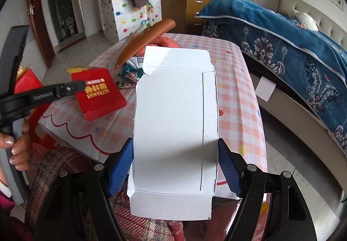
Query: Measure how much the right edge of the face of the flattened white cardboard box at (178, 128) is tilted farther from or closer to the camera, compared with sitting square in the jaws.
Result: Closer by 1°
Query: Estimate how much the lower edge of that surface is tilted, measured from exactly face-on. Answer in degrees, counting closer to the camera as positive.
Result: 8
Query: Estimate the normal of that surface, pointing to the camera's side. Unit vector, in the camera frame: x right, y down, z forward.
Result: (-0.02, -0.20, -0.98)
